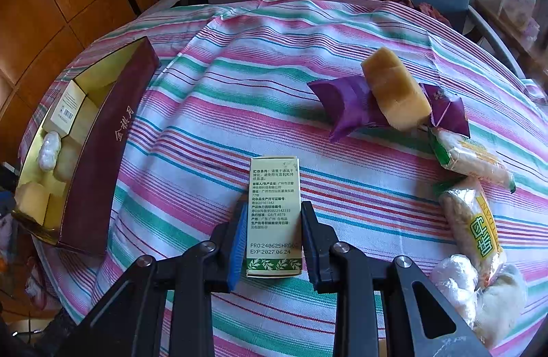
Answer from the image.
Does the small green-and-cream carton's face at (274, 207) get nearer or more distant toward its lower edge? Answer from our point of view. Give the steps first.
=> Normal (right, down, forward): [-0.06, -0.40, -0.91]
Result: Nearer.
